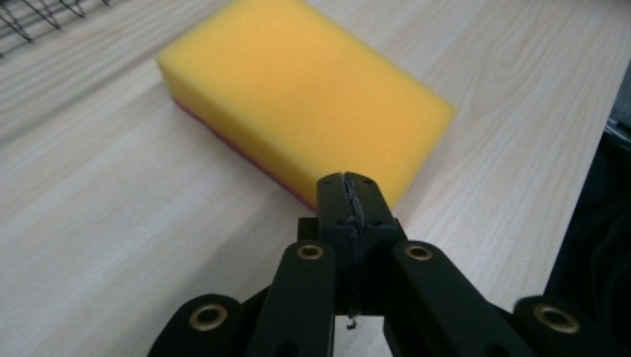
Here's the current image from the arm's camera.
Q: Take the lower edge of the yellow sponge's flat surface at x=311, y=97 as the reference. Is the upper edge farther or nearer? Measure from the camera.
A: farther
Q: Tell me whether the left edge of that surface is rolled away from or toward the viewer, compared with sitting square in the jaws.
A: toward the viewer
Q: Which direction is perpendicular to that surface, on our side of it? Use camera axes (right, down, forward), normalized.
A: [0.19, -0.38, -0.91]
